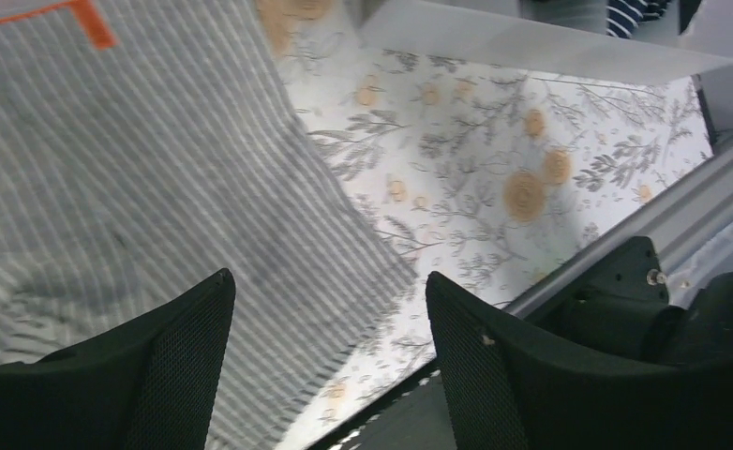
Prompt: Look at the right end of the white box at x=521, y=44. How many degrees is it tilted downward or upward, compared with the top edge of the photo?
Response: 6° downward

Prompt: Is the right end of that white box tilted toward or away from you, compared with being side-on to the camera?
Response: away from me

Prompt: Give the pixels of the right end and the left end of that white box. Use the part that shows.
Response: x=732, y=64 and x=361, y=27

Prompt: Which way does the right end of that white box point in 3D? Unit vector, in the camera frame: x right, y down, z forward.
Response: (0.93, -0.05, 0.35)

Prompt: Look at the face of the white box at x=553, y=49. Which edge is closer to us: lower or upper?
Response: the upper edge

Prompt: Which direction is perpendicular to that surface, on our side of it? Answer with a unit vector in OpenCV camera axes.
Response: (0.03, 1.00, 0.01)

